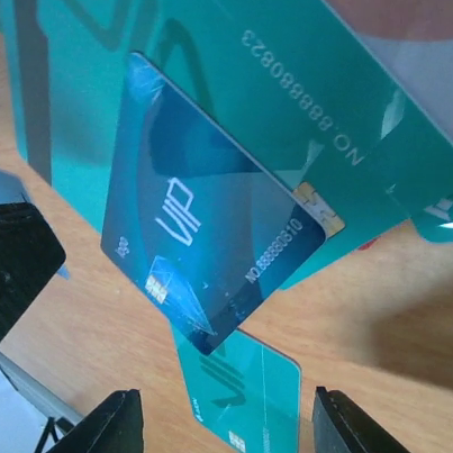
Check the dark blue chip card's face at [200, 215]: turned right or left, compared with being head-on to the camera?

Left.

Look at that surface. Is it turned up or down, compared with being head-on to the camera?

Down.

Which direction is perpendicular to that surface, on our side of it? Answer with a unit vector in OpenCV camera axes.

[-0.63, 0.52, -0.58]

